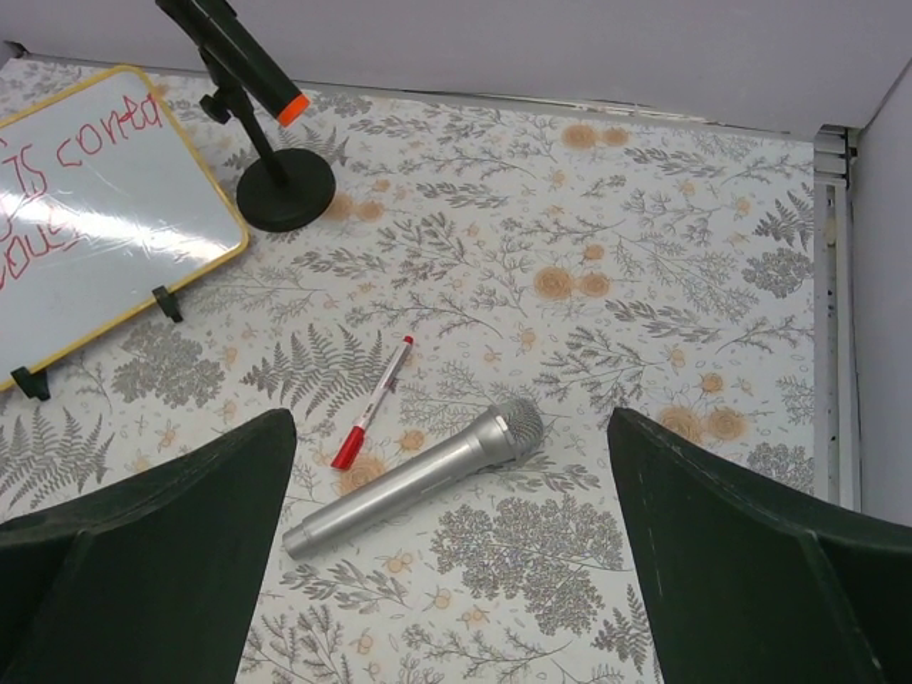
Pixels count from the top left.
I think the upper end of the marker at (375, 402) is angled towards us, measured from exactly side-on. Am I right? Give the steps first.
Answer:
Ends: upper (411, 336); lower (338, 470)
Axis, lower to upper (right, down, forward): [0.41, -0.82, 0.41]
Result: No
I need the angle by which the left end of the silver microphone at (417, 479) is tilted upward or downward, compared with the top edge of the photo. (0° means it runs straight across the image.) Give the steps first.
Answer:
Ends: left (284, 547); right (539, 415)
Result: 27° down
